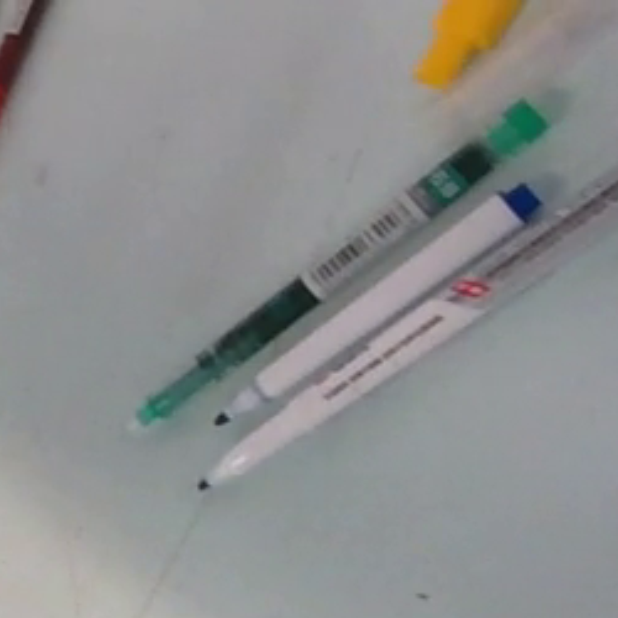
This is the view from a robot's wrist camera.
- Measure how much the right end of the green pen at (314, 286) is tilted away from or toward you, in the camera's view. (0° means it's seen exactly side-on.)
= toward by 11°
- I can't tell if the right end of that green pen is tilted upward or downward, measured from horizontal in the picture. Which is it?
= up
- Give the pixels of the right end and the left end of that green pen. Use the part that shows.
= (540, 114) and (130, 427)
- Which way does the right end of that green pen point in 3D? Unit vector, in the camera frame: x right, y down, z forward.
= [0.77, -0.61, -0.19]
